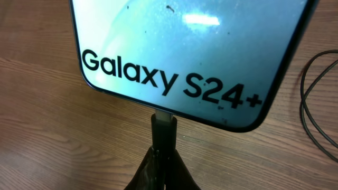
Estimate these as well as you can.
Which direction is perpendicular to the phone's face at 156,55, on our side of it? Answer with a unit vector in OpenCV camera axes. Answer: [-0.26, 0.43, -0.86]
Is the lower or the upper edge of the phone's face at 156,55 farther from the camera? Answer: The lower edge
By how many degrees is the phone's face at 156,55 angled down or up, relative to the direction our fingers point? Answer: Down by 2 degrees
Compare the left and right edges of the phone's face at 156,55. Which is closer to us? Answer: The right edge
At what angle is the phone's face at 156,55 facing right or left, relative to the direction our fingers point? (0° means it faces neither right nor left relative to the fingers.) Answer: Left by 15 degrees
